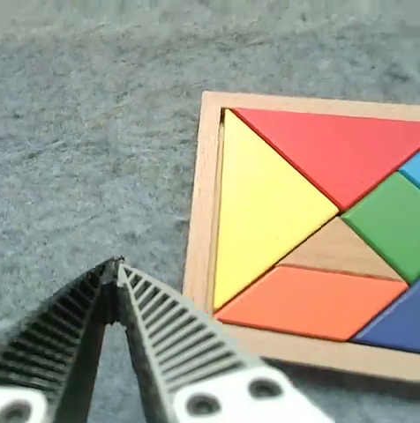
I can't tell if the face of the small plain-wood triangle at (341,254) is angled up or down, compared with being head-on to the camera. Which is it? Up.
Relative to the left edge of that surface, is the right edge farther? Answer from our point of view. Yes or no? Yes.
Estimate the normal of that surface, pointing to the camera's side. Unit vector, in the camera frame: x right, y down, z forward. (0.07, -0.39, -0.92)
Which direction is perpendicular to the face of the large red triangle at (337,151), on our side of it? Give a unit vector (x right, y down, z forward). (0.08, -0.42, -0.91)
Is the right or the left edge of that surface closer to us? Left.
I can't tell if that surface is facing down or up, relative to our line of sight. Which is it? Up.
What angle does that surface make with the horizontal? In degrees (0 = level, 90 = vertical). 1 degree.
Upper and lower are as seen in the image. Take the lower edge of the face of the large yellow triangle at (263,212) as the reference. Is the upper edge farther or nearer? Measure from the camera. Farther.
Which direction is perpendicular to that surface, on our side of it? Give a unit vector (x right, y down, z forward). (0.05, -0.40, -0.92)
